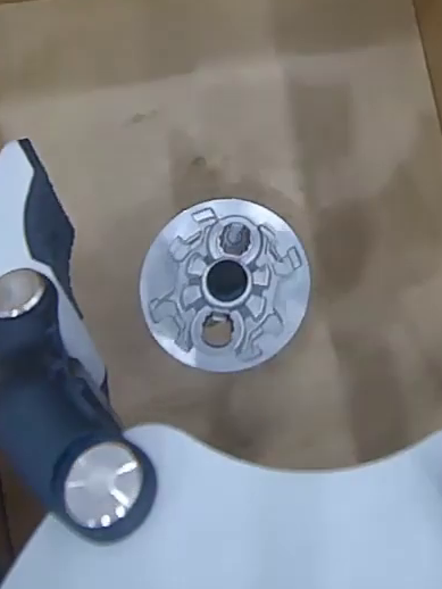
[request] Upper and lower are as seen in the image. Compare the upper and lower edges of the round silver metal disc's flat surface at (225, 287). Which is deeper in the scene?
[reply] Lower
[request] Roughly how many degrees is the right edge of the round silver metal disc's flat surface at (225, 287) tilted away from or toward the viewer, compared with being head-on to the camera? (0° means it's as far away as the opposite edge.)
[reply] 2° toward
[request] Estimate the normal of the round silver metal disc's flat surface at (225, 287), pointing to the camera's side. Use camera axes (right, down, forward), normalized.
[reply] x=-0.05, y=0.18, z=-0.98
